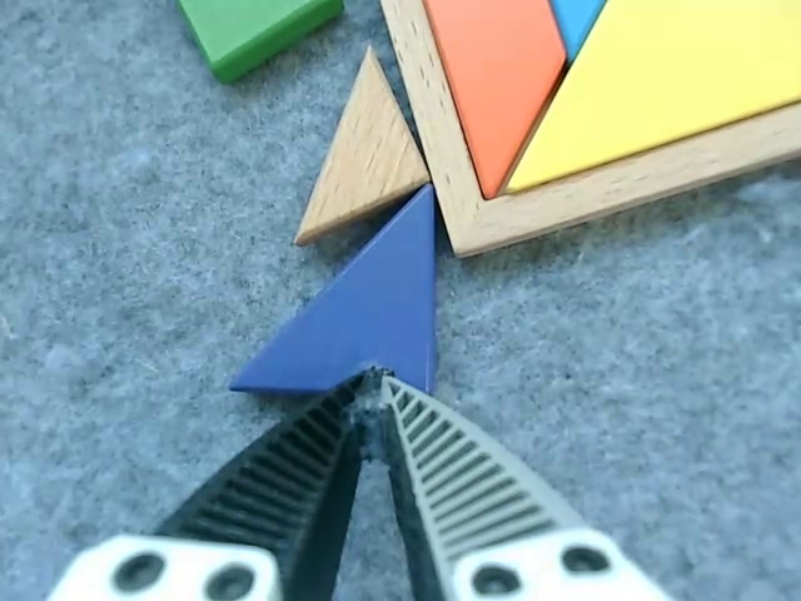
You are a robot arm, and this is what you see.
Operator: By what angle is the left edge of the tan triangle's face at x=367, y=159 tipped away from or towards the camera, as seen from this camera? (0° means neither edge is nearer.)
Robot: Away from the camera by 12°
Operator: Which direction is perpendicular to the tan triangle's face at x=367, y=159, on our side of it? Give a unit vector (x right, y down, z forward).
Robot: (-0.15, -0.07, -0.99)
